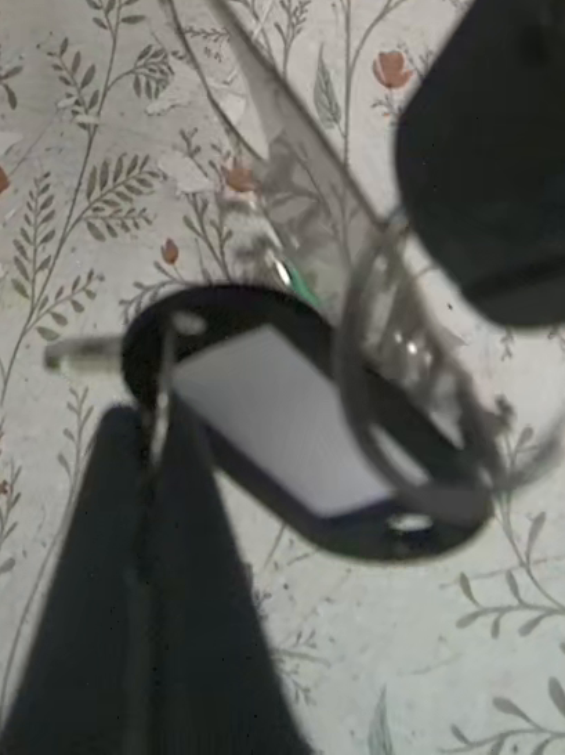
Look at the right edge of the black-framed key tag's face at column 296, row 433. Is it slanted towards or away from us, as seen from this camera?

away

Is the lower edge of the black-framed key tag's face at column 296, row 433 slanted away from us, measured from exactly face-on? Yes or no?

yes

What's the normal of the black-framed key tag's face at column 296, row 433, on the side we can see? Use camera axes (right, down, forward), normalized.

(0.12, 0.83, -0.54)

